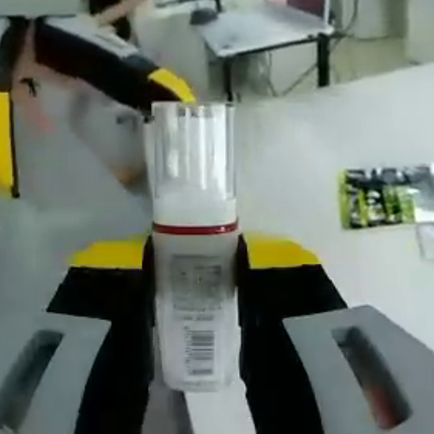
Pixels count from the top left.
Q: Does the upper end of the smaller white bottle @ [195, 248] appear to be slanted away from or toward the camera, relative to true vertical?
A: Away
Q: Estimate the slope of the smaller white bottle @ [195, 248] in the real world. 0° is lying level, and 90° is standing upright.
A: 64°
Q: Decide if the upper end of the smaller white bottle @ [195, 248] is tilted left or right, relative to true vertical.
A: Right
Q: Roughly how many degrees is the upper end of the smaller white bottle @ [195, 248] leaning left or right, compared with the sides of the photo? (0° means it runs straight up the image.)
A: 2° left
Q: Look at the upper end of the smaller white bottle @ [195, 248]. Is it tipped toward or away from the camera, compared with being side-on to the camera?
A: Toward
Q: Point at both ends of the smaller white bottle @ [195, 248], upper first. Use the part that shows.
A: [189, 101] and [201, 390]
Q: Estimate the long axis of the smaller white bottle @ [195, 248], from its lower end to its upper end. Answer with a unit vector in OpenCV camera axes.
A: x=-0.03, y=-0.95, z=-0.30
